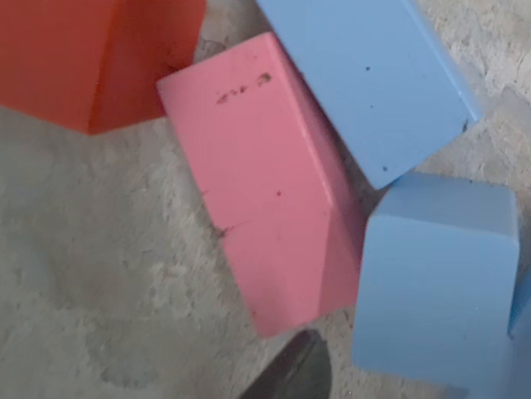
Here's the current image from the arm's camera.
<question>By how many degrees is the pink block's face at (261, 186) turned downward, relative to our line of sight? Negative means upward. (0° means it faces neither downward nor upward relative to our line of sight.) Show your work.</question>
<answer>Normal (right, down, forward): x=-0.39, y=0.30, z=-0.87
Result: 18</answer>
